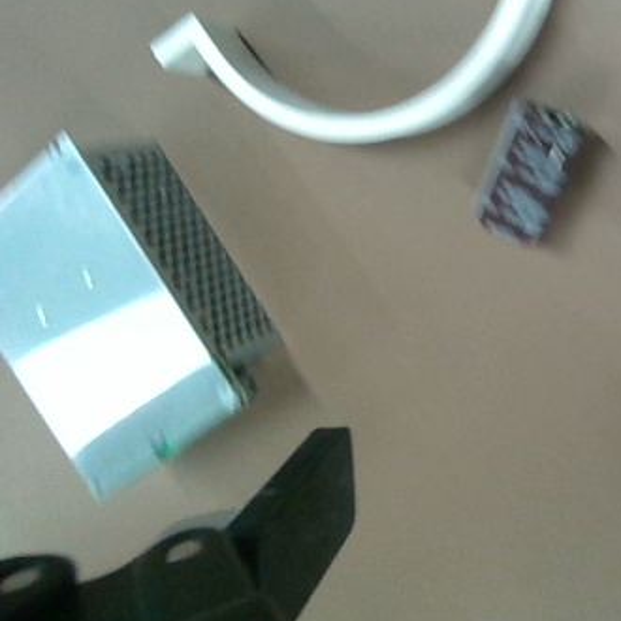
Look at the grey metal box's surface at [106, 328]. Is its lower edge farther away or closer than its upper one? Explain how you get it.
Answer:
Normal (right, down, forward): [-0.56, 0.28, -0.78]
Result: Farther away
